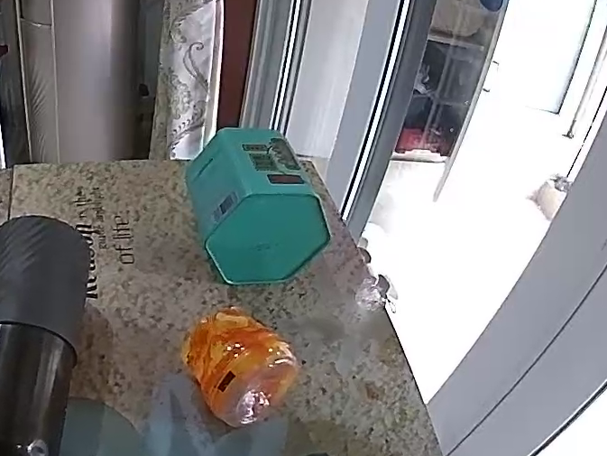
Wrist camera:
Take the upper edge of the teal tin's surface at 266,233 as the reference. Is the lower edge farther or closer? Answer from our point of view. Farther.
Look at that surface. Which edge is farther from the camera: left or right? The right edge.
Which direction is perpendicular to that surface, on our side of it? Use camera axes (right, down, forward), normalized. (0.34, 0.67, -0.66)
